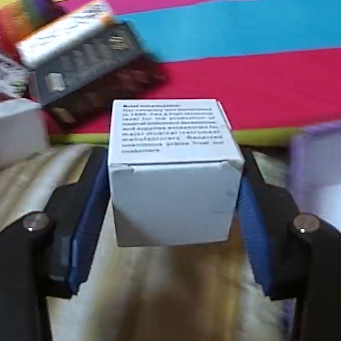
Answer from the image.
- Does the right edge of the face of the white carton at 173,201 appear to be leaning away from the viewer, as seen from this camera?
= yes
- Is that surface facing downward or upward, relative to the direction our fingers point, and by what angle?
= down by 7 degrees
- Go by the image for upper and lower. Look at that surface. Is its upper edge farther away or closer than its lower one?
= closer
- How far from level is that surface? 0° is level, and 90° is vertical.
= 67 degrees
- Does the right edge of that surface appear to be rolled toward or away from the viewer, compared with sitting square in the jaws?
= away
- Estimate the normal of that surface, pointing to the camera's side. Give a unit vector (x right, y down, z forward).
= [0.17, 0.62, -0.77]
